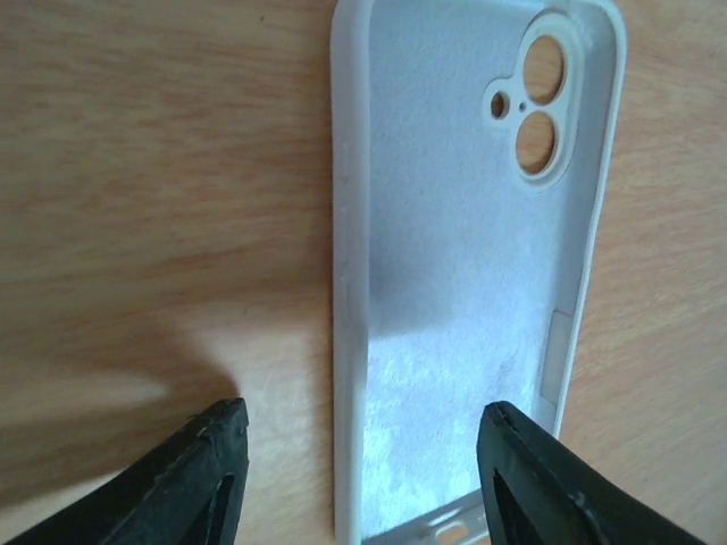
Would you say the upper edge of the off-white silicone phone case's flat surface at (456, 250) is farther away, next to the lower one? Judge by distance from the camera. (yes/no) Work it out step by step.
Normal (right, down, forward): [0.50, 0.29, -0.82]
Result: no
